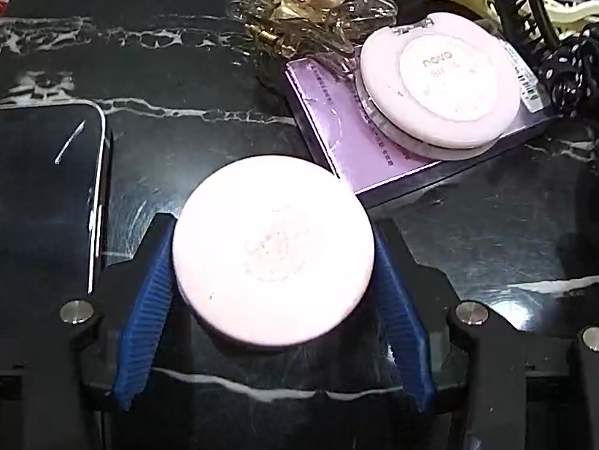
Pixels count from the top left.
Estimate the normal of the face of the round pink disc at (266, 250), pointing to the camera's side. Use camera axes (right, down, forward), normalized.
[0.06, -0.37, -0.93]
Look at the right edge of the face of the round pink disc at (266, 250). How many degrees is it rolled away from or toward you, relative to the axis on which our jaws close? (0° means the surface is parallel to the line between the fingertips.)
1 degree toward.
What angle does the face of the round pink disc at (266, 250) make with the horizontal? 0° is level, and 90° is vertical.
3 degrees.
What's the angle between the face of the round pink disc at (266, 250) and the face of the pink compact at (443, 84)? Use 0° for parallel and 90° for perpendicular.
4 degrees.
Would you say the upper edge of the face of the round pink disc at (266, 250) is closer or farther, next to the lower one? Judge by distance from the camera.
Farther.
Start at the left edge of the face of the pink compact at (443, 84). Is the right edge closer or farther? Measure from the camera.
Farther.
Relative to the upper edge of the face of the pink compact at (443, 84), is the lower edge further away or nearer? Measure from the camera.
Nearer.
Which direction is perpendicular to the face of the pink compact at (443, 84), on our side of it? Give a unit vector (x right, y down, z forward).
[0.10, -0.32, -0.94]
